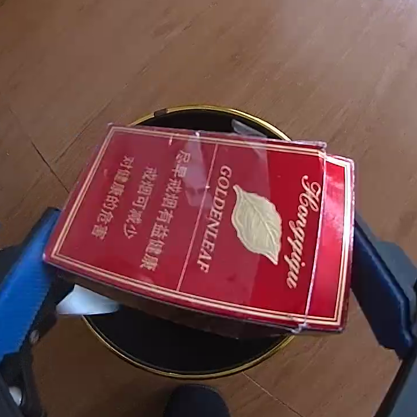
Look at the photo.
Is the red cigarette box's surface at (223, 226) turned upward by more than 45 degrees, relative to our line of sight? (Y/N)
N
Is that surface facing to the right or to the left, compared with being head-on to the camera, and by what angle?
to the left by 1 degree
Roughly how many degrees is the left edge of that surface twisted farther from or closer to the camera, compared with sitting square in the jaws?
farther from the camera by 4 degrees
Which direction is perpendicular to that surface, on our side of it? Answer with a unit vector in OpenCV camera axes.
[-0.05, -0.50, -0.86]
